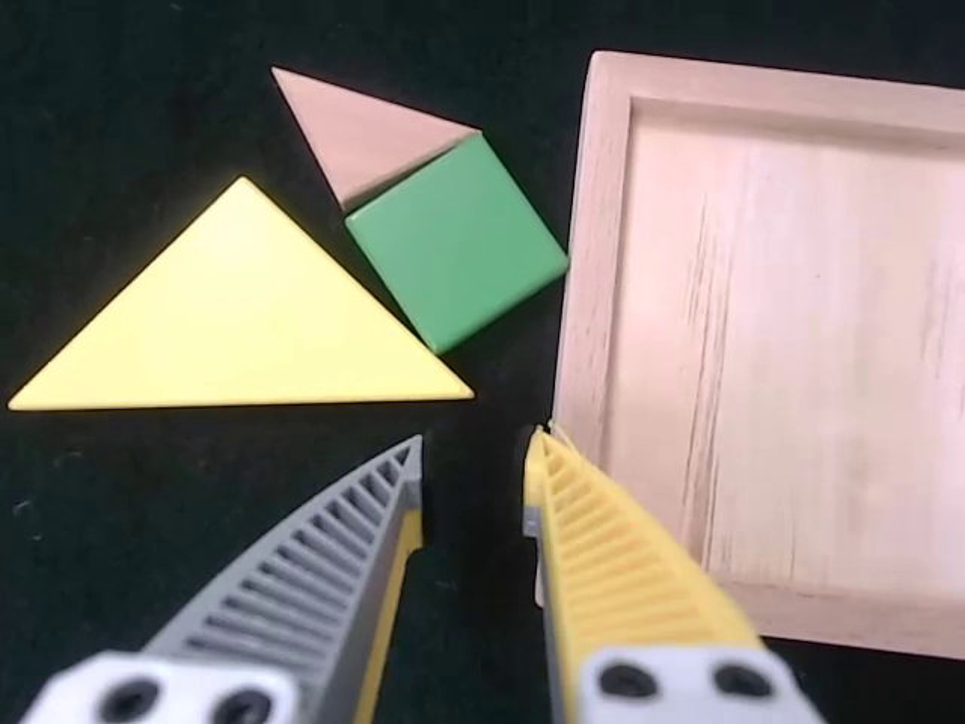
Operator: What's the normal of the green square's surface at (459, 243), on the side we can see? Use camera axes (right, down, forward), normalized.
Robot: x=0.01, y=-0.14, z=-0.99
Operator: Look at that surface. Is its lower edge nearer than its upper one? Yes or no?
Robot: yes
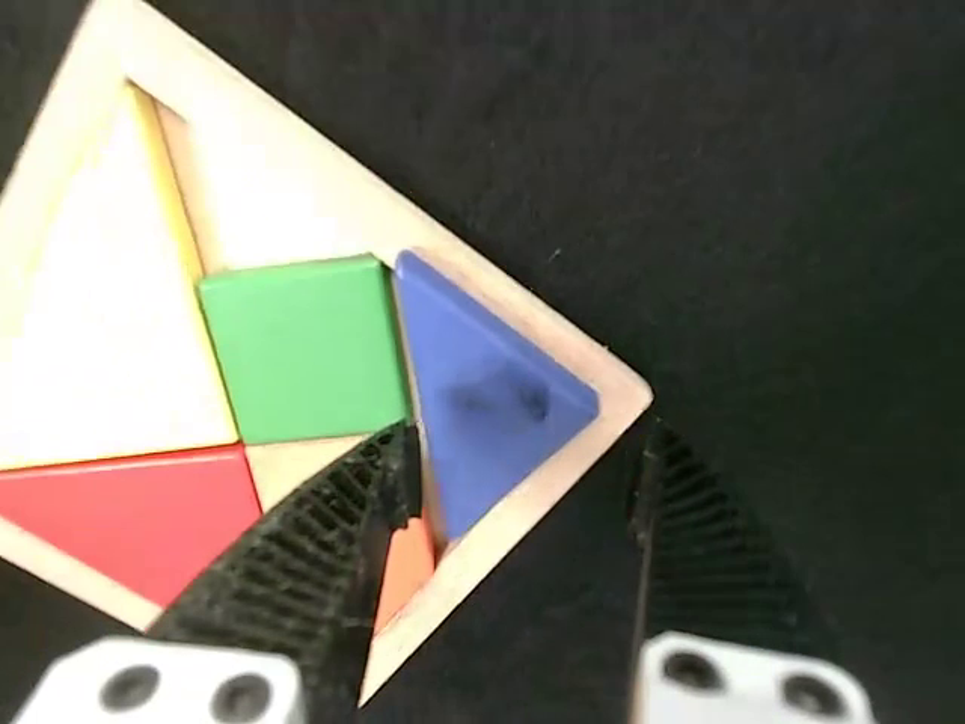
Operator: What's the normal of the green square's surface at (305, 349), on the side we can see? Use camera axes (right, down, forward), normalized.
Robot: x=-0.02, y=0.40, z=-0.92
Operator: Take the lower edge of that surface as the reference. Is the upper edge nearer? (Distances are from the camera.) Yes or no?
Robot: yes
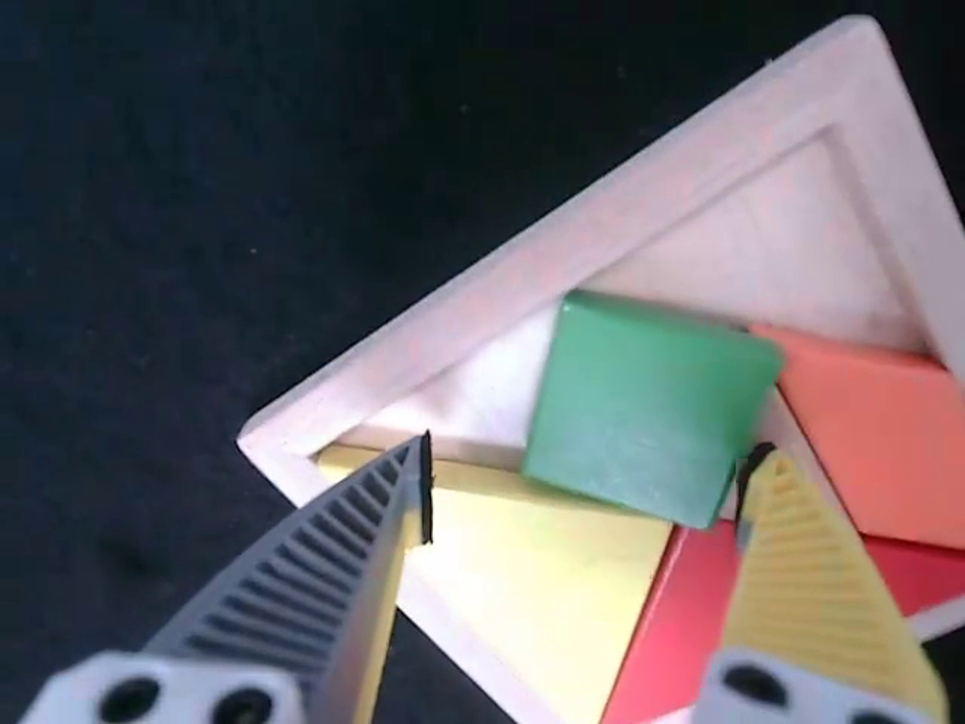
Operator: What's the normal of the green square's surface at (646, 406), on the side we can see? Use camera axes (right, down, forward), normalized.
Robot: x=-0.11, y=0.42, z=-0.90
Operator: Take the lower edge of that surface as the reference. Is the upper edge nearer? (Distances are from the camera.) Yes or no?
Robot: yes
